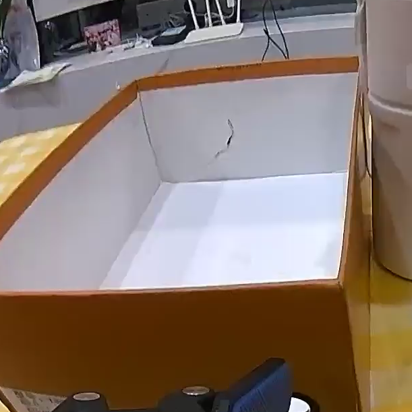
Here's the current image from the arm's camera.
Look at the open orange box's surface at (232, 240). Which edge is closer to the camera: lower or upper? Lower.
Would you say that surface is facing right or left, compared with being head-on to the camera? Left.
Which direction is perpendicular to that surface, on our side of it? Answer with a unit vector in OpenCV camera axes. [-0.23, -0.84, -0.50]
